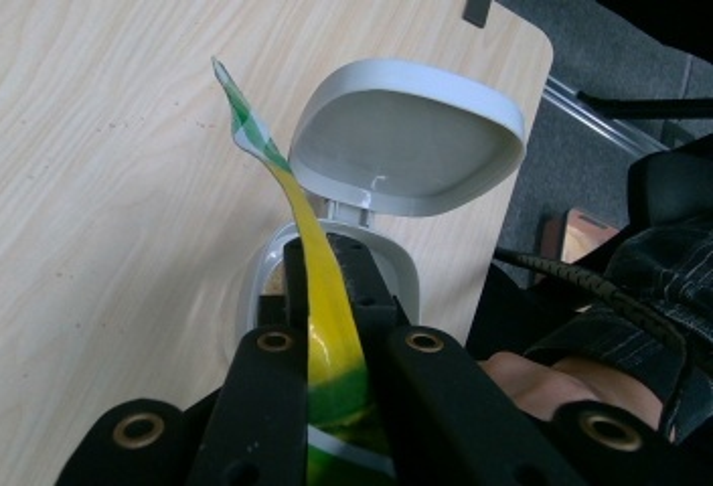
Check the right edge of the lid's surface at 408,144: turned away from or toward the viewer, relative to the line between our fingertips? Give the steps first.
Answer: Normal (right, down, forward): [-0.12, 0.94, -0.32]
Line between the fingertips: [0.99, 0.00, 0.16]
Result: toward
